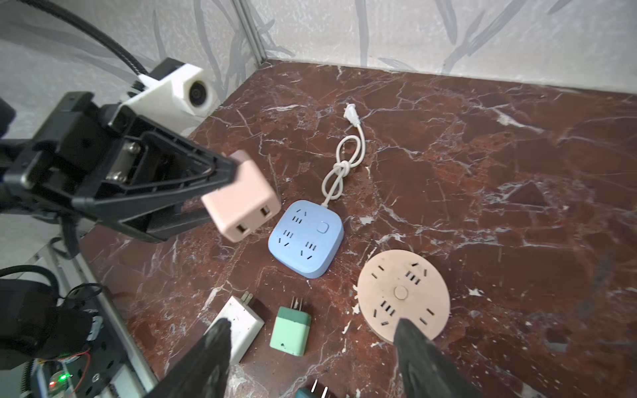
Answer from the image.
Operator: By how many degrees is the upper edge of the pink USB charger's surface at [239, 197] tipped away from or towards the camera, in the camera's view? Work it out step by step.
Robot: Normal (right, down, forward): (-0.03, -0.41, -0.91)
Result: Away by 26 deg
